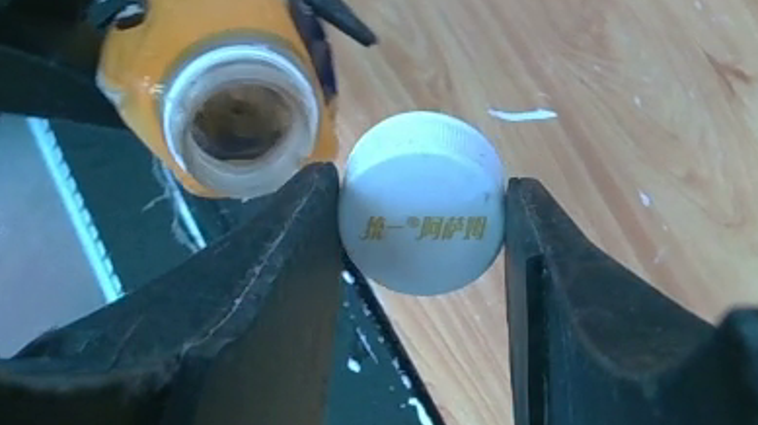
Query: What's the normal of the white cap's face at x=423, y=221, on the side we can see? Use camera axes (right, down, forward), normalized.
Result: x=-0.09, y=0.48, z=-0.87
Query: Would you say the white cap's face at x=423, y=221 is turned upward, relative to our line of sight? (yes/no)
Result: no
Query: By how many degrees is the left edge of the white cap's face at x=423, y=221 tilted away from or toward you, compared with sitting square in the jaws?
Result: 0°
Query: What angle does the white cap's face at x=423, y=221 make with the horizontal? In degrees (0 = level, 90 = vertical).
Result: 35°
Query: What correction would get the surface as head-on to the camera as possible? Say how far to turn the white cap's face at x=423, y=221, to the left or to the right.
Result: turn it 3° right
